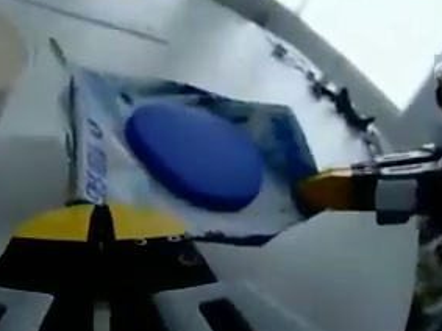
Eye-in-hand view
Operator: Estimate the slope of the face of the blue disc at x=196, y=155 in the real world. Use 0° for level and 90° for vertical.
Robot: 5°
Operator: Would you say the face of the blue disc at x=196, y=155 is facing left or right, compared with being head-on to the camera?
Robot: Right
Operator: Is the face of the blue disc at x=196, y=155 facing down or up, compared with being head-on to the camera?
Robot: Up
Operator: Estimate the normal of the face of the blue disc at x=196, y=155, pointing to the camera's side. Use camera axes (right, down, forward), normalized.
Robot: [0.57, -0.63, -0.52]
